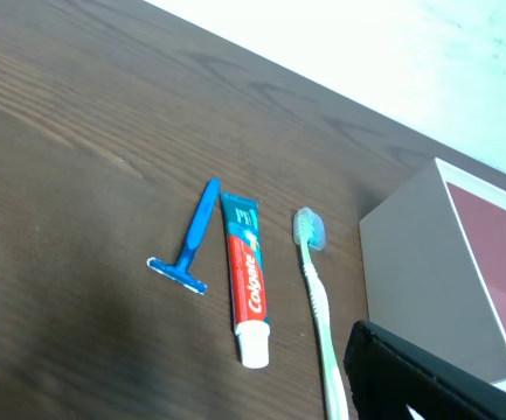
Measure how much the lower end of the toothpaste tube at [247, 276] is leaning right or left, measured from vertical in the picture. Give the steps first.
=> Ends: lower [255, 368]; upper [240, 191]
Result: 5 deg right.
